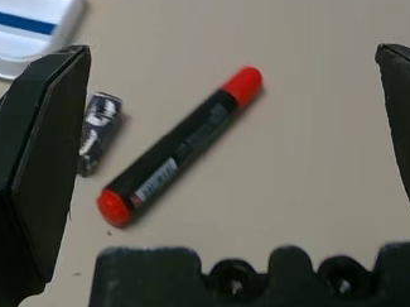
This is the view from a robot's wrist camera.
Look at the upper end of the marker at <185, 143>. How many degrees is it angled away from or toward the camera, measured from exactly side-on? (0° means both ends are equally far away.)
33 deg away.
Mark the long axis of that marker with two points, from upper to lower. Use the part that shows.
<258, 70> and <107, 221>
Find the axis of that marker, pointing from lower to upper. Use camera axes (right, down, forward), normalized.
(0.58, -0.61, 0.53)
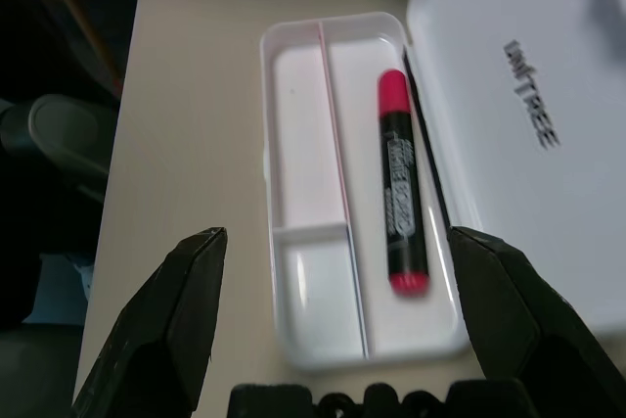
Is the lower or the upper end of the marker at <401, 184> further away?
Upper.
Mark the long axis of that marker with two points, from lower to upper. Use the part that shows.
<409, 295> and <392, 69>
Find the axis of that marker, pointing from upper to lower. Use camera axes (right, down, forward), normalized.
(-0.02, 0.91, -0.41)
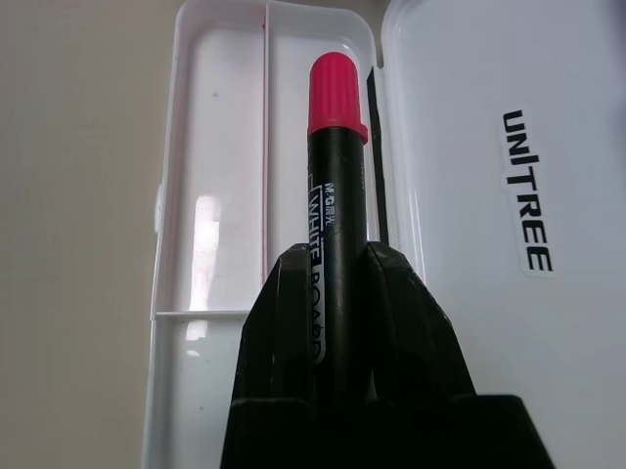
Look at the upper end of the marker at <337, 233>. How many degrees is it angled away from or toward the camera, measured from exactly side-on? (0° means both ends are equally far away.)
18 deg away.
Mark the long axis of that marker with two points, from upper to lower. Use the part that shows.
<335, 53> and <339, 412>
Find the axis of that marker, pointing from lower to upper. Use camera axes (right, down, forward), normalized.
(0.00, -0.97, 0.25)
